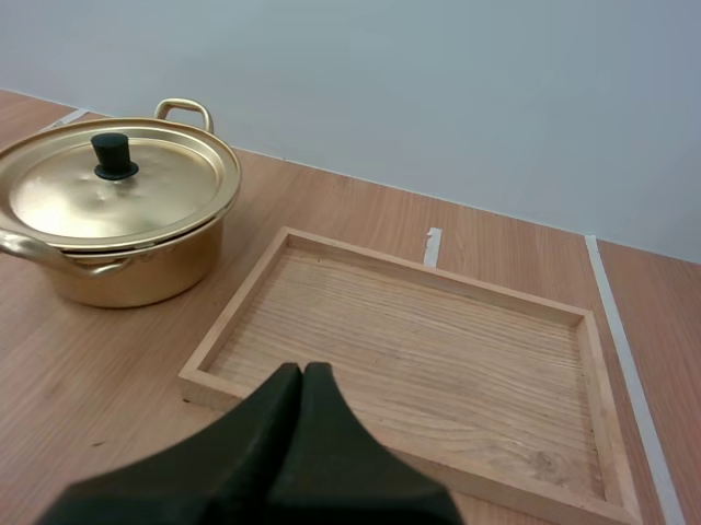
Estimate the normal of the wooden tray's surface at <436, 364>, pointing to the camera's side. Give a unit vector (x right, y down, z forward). x=0.12, y=-0.74, z=-0.66
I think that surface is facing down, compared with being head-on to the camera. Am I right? no
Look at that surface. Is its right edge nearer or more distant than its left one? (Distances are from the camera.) more distant
